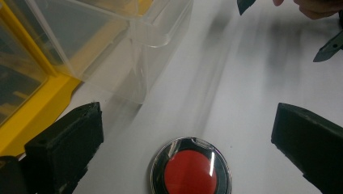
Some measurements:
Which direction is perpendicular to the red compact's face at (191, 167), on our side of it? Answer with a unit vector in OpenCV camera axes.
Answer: [0.07, -0.51, -0.85]
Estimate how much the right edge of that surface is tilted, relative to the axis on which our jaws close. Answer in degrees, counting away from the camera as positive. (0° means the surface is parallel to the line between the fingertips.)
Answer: 4
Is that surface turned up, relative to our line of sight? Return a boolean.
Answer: true
